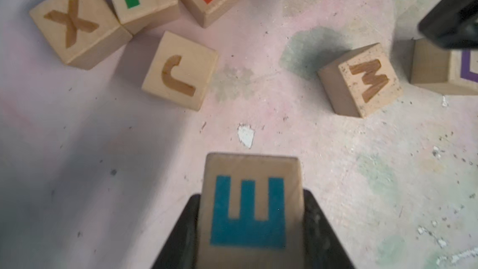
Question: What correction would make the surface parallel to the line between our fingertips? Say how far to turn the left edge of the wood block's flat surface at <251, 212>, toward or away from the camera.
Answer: Turn it away from the camera by 1°.

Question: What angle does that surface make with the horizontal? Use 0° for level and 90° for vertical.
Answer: 25°.

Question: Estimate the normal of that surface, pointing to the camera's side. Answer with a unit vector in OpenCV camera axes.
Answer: x=-0.02, y=-0.25, z=-0.97

